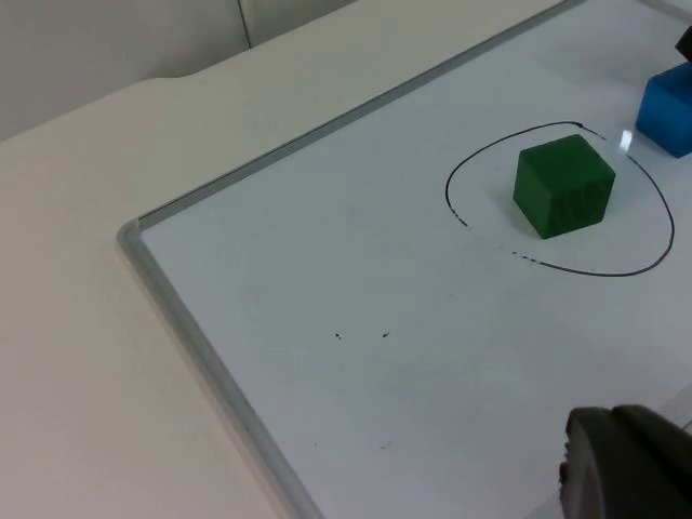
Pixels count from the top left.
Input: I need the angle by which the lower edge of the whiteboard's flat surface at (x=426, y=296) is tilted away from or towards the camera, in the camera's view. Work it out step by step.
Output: Normal (right, down, forward): [-0.12, -0.66, -0.74]
Result: Towards the camera by 38 deg
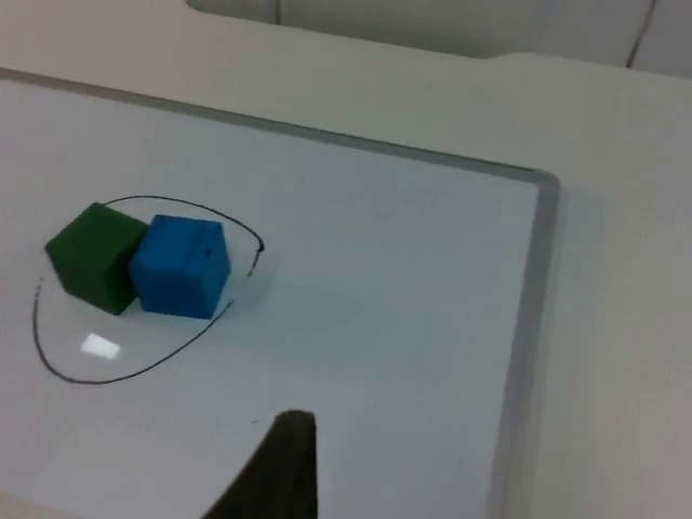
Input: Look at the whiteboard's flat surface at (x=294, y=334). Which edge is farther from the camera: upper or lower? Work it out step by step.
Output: Normal (right, down, forward): [0.00, -0.67, -0.74]
Result: The upper edge
